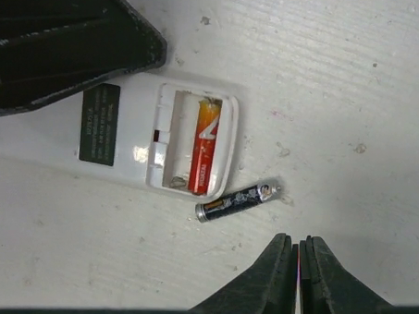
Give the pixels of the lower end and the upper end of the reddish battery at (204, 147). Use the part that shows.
(197, 195) and (211, 99)

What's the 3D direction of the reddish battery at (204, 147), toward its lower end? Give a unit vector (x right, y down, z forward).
x=-0.15, y=0.99, z=0.07

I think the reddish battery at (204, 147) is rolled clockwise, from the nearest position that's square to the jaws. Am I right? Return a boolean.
true

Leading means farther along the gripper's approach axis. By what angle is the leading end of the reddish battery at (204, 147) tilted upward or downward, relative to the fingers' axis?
up by 47°

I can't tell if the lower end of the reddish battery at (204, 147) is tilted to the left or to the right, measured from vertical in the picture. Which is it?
left

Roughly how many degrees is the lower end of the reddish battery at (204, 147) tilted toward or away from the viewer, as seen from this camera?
away by 3°

